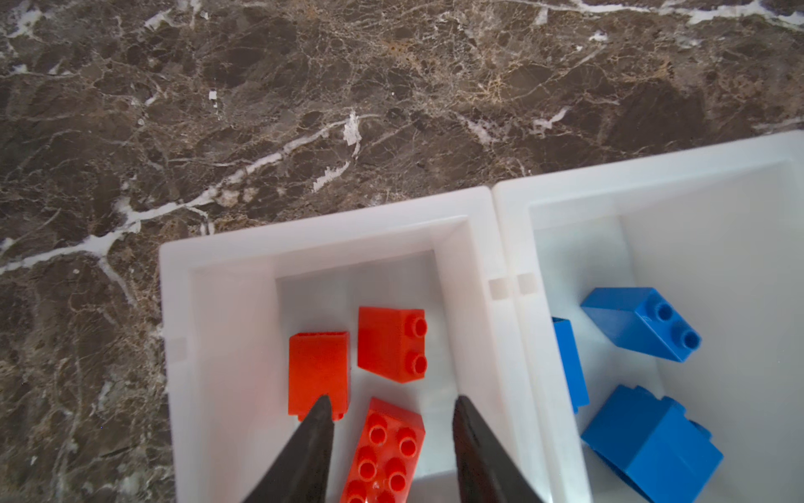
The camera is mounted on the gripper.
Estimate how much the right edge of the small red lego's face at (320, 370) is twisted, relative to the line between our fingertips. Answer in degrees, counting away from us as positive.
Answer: 0
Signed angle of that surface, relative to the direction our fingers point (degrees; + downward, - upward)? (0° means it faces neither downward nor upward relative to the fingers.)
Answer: -33
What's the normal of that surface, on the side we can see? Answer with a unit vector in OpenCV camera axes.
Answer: [0.05, -0.11, -0.99]
